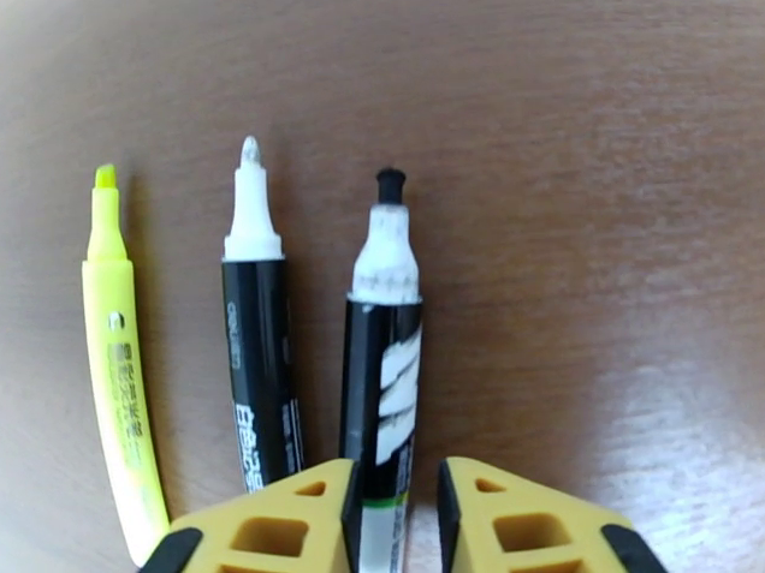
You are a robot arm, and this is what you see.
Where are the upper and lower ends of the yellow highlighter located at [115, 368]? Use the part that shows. [109, 165] and [157, 563]
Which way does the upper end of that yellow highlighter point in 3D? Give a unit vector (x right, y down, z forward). [-0.03, -1.00, -0.07]
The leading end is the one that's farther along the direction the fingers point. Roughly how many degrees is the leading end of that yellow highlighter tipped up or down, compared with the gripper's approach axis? 60 degrees up
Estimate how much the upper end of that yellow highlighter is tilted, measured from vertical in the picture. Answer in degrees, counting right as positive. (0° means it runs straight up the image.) -7
